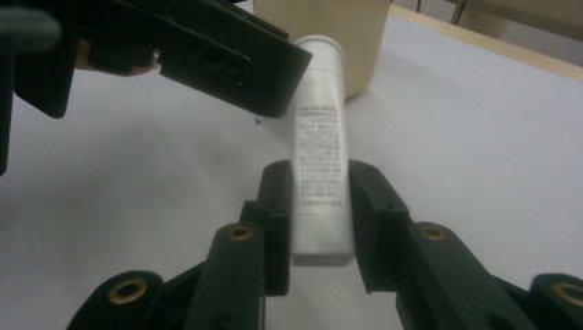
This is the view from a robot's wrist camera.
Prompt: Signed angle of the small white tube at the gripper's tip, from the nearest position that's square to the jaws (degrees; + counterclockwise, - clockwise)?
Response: -3

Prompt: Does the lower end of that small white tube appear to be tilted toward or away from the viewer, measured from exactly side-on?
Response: toward the viewer

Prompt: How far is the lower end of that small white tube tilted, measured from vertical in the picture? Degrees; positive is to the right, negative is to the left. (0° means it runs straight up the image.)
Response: 0

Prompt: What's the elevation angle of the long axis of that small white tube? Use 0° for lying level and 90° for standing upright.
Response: 19°

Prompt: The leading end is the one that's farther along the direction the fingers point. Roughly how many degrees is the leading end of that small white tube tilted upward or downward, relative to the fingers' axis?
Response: upward by 47°

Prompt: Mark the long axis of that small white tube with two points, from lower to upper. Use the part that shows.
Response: column 320, row 265 and column 319, row 35

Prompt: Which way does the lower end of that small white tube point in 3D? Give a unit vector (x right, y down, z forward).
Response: (-0.04, 0.91, -0.42)

